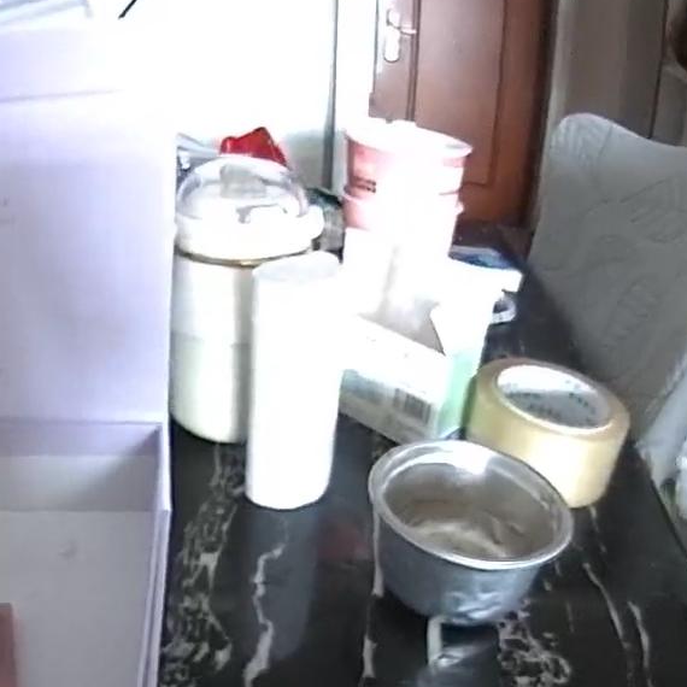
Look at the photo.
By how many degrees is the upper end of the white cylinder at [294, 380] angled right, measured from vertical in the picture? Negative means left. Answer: 3
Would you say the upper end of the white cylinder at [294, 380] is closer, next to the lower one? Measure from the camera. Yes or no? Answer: Yes.
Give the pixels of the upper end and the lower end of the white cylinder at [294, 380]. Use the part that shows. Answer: [299, 249] and [286, 511]
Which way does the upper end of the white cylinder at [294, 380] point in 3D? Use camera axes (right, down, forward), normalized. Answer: (0.08, -0.92, -0.40)
